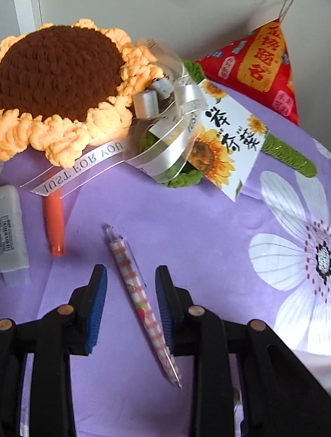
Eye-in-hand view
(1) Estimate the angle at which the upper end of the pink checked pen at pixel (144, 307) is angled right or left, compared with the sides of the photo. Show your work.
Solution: Ends: upper (111, 223); lower (178, 389)
Result: 22° left.
